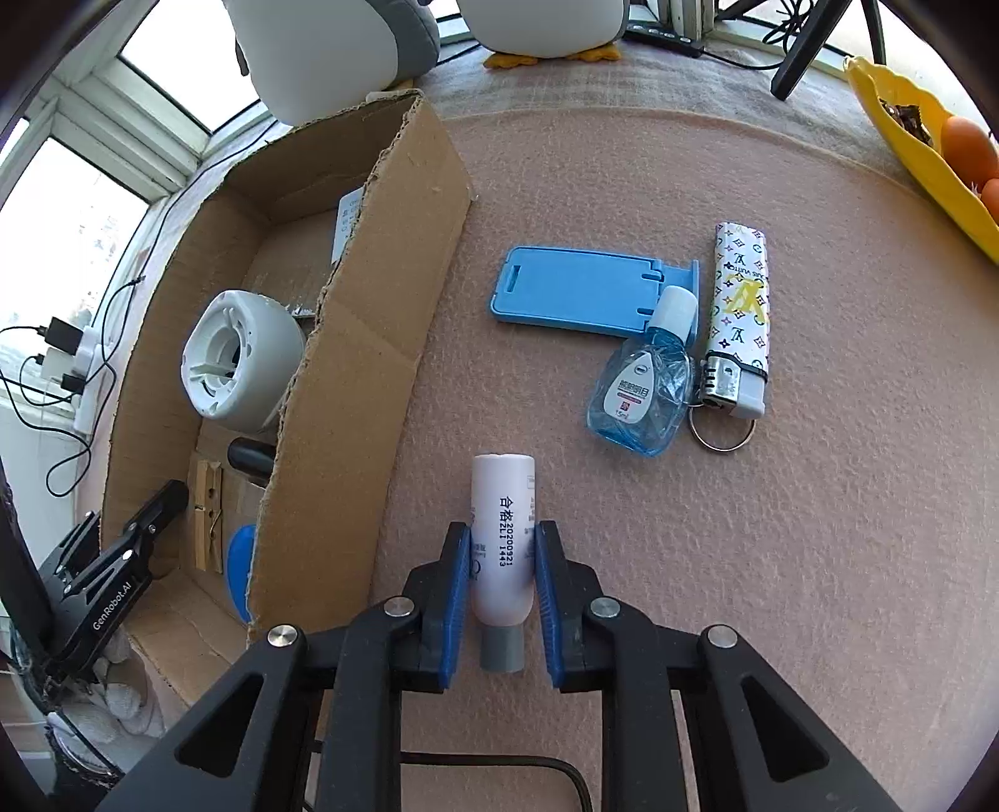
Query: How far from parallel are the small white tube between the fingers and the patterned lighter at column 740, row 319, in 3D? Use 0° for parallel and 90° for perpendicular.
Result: 19°
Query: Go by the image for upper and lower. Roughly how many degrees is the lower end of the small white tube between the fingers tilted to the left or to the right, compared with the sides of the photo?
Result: 0°
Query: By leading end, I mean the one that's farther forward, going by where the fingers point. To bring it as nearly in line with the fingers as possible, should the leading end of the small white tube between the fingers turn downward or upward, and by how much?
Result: Turn it downward by 68°
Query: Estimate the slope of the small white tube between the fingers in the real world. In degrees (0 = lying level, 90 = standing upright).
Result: 4°
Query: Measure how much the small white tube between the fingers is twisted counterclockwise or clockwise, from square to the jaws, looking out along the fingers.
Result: 0°
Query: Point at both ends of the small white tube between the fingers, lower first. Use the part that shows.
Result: column 502, row 672 and column 502, row 454
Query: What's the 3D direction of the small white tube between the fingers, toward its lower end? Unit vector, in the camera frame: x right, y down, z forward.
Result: [0.00, 0.98, -0.19]
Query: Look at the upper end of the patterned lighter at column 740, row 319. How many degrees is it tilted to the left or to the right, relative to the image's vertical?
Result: To the right by 4°
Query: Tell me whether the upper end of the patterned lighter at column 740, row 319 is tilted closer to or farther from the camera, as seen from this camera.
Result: Farther from the camera
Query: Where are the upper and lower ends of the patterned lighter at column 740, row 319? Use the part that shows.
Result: column 742, row 223 and column 729, row 415
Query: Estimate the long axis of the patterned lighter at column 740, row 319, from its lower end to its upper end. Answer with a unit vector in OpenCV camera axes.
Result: [0.33, -0.92, 0.22]
